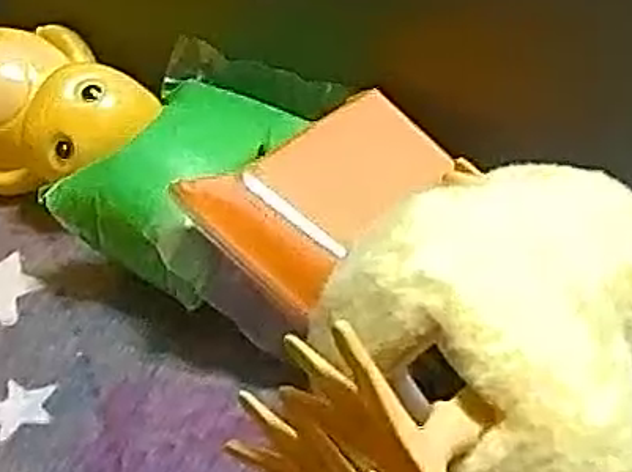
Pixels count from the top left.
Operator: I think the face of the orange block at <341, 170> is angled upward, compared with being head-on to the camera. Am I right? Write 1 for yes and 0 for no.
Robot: 1
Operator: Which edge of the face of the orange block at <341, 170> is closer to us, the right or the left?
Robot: The left edge.
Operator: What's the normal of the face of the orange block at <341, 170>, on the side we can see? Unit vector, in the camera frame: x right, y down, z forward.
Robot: (0.32, -0.69, -0.65)
